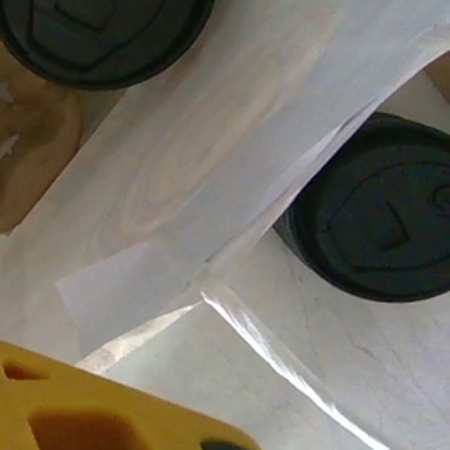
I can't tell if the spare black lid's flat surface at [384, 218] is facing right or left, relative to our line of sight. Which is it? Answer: Right
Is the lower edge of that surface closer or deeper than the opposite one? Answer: Deeper
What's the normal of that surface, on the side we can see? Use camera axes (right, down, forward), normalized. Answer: [0.20, 0.23, -0.95]
